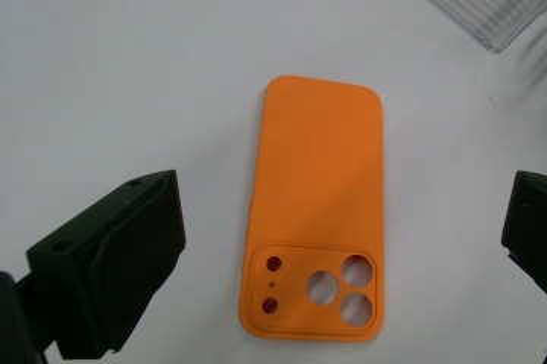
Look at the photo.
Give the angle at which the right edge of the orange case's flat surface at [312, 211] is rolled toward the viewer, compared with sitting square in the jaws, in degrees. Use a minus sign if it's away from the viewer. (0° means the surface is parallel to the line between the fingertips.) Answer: -10
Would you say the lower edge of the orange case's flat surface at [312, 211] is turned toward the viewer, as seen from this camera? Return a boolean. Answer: True
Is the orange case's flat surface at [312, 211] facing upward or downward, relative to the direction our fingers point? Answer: Up
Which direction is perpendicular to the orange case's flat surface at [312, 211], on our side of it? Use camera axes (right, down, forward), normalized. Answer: x=0.03, y=-0.33, z=-0.94
